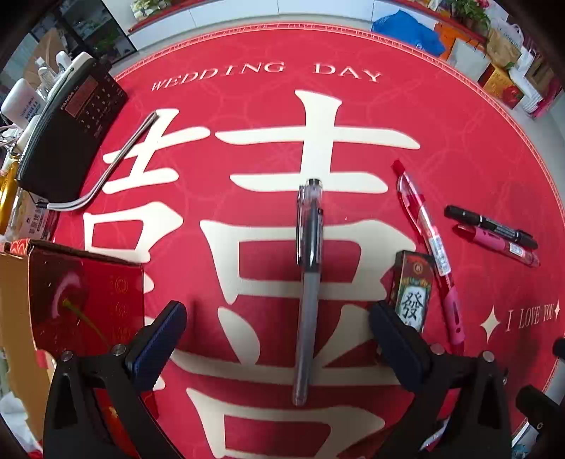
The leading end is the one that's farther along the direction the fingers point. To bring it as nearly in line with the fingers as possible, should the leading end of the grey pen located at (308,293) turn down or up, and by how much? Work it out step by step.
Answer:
Ends: upper (310,178); lower (300,406)
Axis, lower to upper (right, down, forward): [0.04, -0.98, 0.21]
Fingers: [-0.03, -0.22, 0.98]
Result: Turn it down by 65 degrees.
